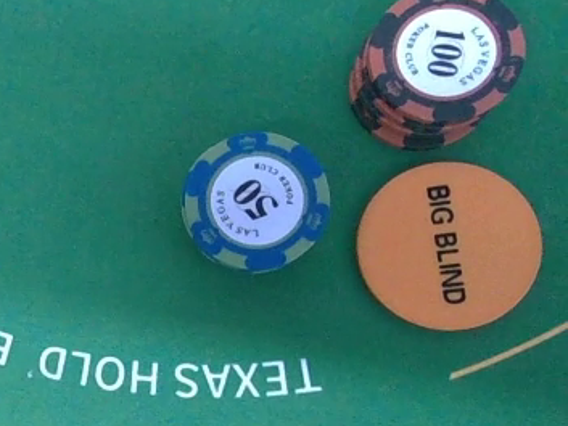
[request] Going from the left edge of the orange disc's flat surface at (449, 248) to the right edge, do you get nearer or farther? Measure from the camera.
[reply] farther
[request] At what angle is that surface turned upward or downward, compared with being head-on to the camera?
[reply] upward by 7 deg
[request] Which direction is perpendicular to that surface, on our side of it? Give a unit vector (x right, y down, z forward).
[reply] [0.16, -0.17, -0.97]
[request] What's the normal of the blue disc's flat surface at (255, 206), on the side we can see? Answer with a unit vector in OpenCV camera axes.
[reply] [0.14, -0.18, -0.97]
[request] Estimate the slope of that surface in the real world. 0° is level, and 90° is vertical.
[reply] 1 deg
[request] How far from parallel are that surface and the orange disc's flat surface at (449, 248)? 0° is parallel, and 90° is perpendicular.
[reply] 1 deg
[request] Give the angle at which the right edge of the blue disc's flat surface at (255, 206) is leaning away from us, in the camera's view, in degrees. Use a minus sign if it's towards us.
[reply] 6
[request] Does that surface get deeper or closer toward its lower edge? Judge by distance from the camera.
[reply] closer
